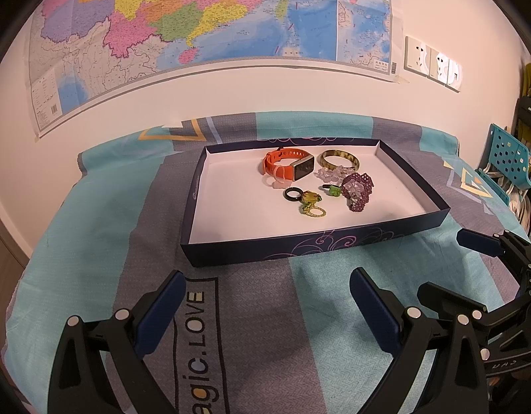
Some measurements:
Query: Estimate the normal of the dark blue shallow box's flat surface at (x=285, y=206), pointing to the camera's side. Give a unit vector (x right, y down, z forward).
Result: x=-0.02, y=-0.73, z=-0.68
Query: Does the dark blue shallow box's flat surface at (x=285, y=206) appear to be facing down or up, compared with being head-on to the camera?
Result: up
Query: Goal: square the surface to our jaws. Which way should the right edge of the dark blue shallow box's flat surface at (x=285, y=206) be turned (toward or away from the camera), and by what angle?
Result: turn it away from the camera by 2°
